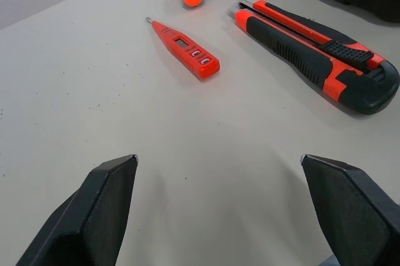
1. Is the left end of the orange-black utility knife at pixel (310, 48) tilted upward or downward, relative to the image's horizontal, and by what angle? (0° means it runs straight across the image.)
31 degrees upward.
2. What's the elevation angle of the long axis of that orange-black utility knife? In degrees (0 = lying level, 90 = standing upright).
3 degrees.
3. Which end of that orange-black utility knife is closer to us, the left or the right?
The right end.
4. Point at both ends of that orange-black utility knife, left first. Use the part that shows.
(233, 2) and (393, 98)
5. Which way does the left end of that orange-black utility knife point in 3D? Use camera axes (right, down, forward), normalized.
[-0.45, -0.63, 0.63]
